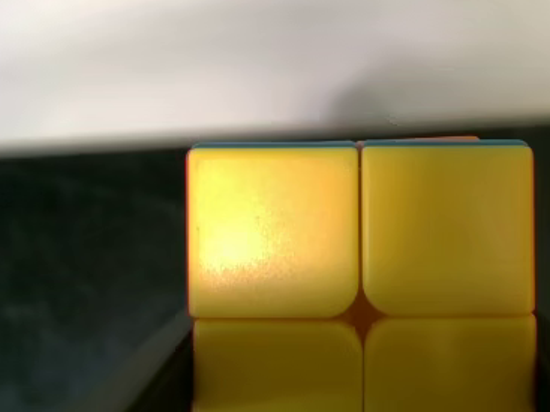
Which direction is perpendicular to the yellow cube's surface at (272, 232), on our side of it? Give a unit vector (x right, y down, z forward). x=-0.22, y=0.08, z=-0.97
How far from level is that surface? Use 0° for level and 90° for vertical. 12°
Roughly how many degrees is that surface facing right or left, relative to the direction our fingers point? Left by 2°
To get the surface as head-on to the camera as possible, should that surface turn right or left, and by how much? Turn it right by 13°
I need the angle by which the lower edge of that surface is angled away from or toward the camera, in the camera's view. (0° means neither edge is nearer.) Away from the camera by 8°
